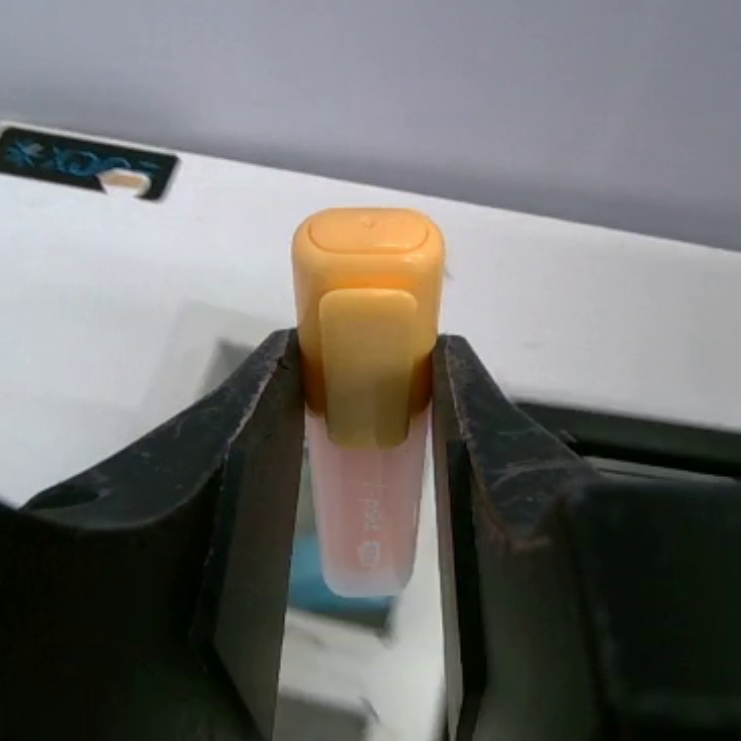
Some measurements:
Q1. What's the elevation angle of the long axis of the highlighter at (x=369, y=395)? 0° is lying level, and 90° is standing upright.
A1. 68°.

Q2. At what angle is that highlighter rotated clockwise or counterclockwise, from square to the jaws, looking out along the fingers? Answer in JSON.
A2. {"direction": "clockwise", "degrees": 2}

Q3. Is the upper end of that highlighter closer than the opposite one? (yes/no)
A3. Yes.

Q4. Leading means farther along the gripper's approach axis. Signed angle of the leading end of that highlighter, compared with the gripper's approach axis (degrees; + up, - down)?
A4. 75

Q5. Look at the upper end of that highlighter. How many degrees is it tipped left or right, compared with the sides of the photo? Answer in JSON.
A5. {"direction": "none", "degrees": 0}

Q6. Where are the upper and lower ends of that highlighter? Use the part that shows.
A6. (x=370, y=208) and (x=368, y=596)

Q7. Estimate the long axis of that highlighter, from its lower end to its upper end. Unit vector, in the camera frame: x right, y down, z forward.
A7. [0.00, -0.73, -0.69]

